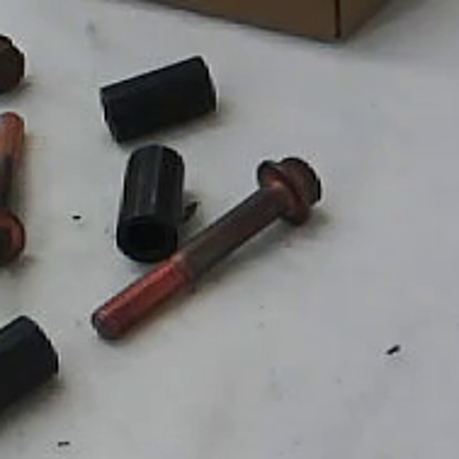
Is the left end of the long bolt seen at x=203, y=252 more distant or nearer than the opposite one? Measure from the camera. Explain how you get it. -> Ends: left x=98, y=332; right x=313, y=169
Axis, right to left (right, down, forward): [-0.73, 0.55, -0.42]
Result: nearer
